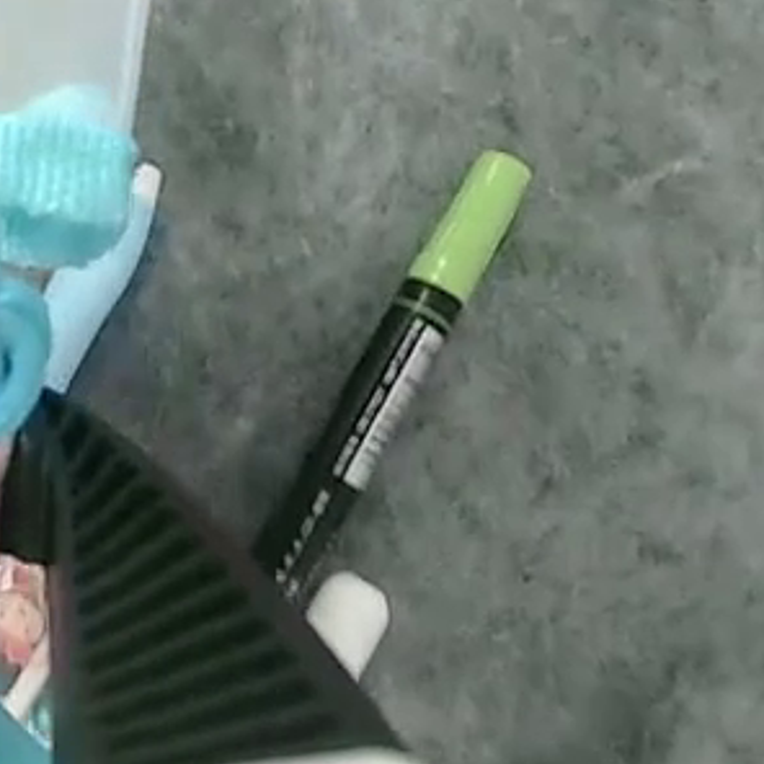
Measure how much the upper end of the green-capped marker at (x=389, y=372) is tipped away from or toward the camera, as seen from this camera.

13 deg away

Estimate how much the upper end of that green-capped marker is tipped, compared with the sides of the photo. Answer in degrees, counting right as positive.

30

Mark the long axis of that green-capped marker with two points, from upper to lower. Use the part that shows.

(x=512, y=156) and (x=269, y=584)

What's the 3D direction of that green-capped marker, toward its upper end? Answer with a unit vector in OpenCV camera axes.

x=0.48, y=-0.86, z=0.21

